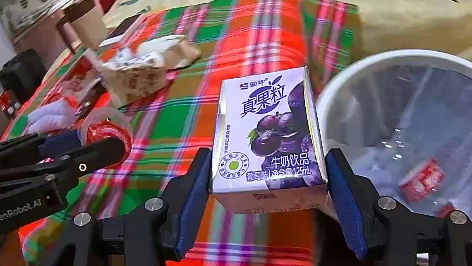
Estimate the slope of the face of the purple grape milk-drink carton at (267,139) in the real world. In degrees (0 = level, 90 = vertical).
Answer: 7 degrees
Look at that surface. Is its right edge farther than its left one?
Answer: no
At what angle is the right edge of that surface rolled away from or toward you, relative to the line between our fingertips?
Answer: toward me by 11 degrees
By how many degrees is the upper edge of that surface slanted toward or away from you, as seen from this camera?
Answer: away from me by 31 degrees
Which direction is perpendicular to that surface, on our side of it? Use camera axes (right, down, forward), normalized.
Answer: x=-0.29, y=-0.54, z=-0.79
